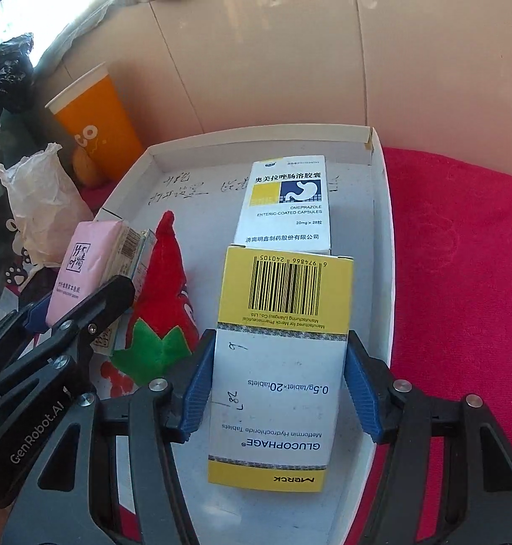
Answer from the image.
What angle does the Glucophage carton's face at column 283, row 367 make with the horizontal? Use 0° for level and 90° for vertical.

22°

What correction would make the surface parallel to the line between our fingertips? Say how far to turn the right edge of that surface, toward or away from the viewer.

Turn it 2° away from the viewer

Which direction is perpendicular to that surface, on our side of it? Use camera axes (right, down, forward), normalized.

[-0.12, -0.18, -0.98]

